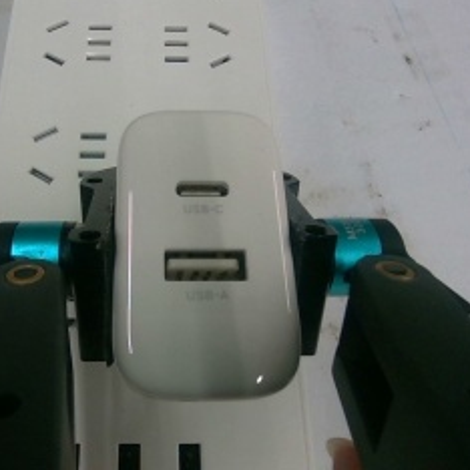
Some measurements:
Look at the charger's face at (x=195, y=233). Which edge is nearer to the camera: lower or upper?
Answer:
The lower edge
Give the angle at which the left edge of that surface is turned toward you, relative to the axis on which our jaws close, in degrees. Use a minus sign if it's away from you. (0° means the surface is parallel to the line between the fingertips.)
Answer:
-3
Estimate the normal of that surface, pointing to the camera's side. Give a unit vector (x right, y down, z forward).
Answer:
x=0.15, y=-0.26, z=-0.96
